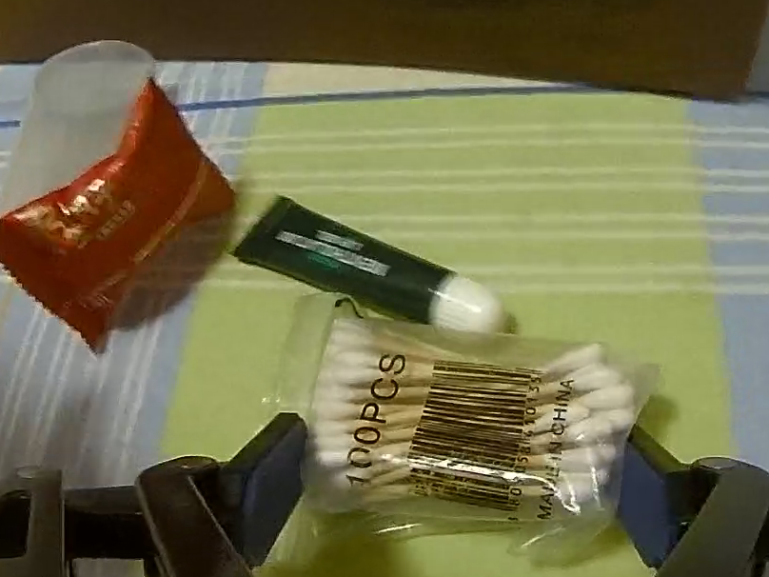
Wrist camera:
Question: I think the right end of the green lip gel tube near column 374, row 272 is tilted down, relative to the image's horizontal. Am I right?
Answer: Yes

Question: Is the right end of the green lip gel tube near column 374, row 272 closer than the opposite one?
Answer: Yes

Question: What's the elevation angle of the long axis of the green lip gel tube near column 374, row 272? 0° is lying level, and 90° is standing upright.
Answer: 7°

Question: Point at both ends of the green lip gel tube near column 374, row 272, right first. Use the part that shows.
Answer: column 504, row 320 and column 244, row 223

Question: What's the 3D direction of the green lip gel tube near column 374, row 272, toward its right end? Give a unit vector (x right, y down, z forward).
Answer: x=0.82, y=0.31, z=-0.49

